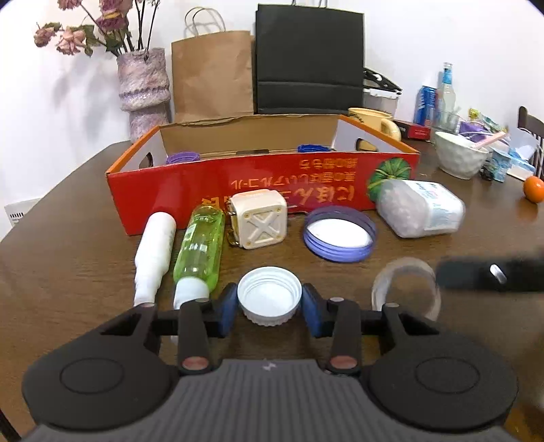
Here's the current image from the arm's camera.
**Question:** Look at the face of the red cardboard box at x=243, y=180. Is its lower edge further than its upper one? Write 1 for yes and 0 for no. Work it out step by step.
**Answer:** Normal (right, down, forward): [0.19, 0.56, -0.80]
Result: 1

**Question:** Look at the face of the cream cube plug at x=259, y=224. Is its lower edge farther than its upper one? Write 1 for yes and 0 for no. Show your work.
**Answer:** Normal (right, down, forward): [0.34, 0.46, -0.82]
Result: 1

